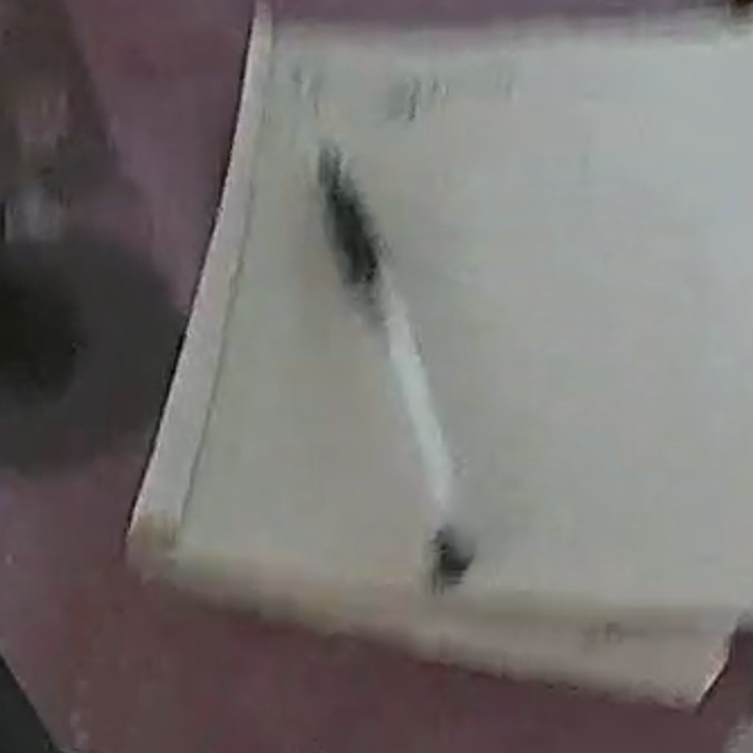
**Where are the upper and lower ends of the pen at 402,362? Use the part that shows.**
319,152 and 471,577

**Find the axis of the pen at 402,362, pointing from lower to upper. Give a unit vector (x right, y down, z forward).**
x=-0.27, y=-0.74, z=0.62

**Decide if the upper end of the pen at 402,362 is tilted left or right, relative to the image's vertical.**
left

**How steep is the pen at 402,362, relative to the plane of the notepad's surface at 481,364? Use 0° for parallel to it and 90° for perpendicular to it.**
0 degrees

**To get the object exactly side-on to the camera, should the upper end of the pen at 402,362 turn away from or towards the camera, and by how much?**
turn it 39 degrees towards the camera

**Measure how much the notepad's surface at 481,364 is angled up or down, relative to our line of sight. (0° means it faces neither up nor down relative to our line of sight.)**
42 degrees up

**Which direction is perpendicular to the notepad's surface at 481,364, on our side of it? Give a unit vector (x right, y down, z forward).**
x=0.03, y=-0.66, z=-0.75

